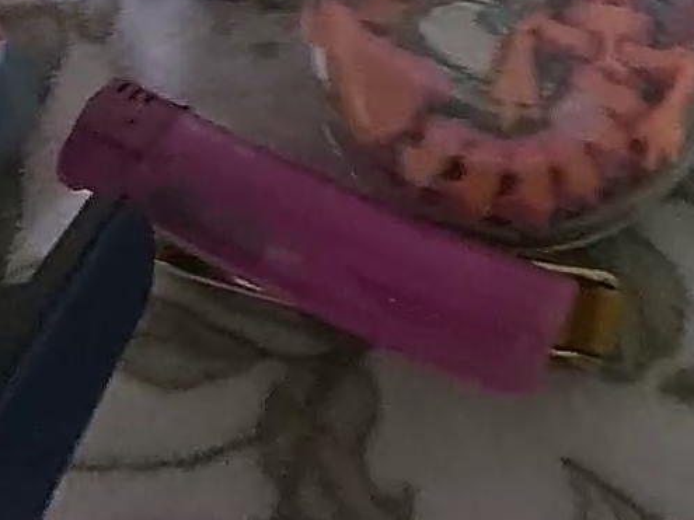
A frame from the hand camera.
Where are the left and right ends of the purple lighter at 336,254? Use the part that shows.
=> 77,115 and 604,371
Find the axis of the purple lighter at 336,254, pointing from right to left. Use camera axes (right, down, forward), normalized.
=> x=-0.89, y=-0.43, z=0.16
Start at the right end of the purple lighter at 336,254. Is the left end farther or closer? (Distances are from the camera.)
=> Farther.
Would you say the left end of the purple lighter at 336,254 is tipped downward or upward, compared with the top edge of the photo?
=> Up.
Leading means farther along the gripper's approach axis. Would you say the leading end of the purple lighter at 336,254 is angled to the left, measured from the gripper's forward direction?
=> Yep.
